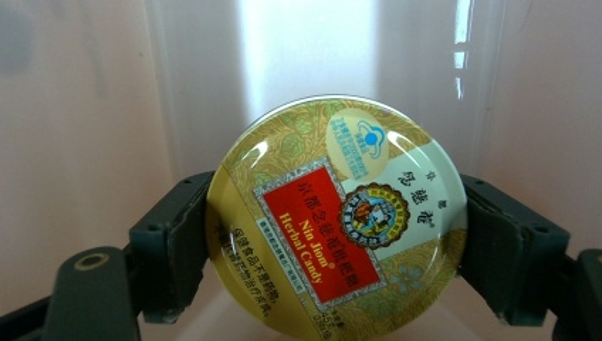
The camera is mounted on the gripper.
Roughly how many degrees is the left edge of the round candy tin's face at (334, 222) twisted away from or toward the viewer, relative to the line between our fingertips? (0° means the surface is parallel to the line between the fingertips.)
3° away.
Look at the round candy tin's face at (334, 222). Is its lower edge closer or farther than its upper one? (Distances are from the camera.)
Farther.
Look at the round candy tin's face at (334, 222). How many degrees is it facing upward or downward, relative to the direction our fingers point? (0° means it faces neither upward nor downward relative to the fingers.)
6° up.
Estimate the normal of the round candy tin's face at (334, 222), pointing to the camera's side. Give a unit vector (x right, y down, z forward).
x=-0.04, y=0.21, z=-0.98
